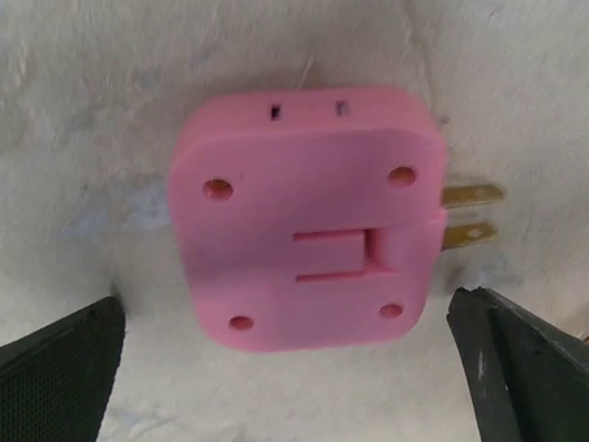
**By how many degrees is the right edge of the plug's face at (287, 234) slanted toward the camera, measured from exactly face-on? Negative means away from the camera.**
-2

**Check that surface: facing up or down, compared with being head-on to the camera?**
Down

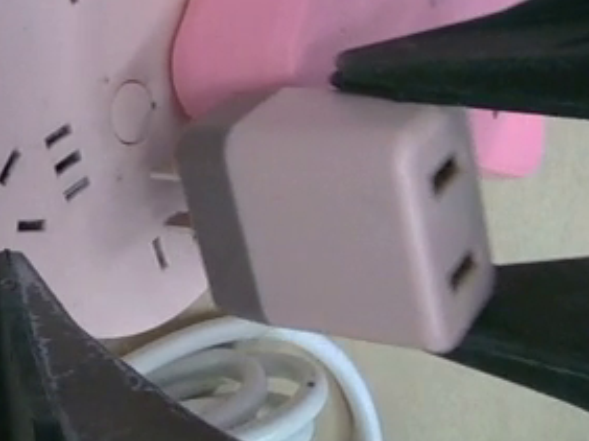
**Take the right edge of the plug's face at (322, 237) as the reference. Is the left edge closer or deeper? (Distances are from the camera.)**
Deeper

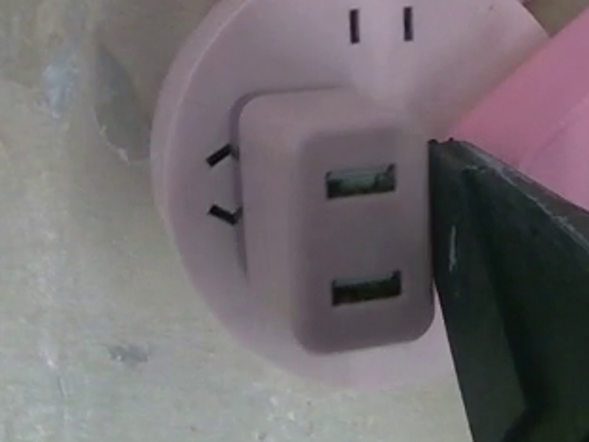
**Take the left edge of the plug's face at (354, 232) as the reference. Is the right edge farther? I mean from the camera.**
Yep

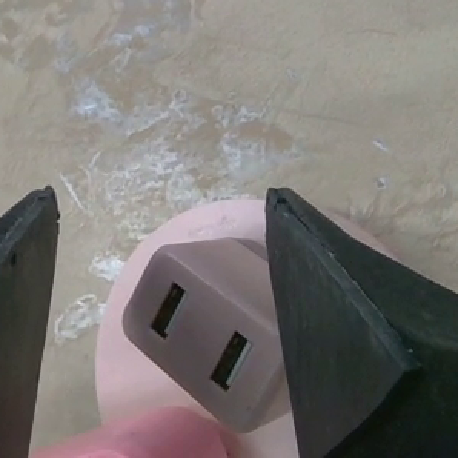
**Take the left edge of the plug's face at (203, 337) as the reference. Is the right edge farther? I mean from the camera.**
Nope

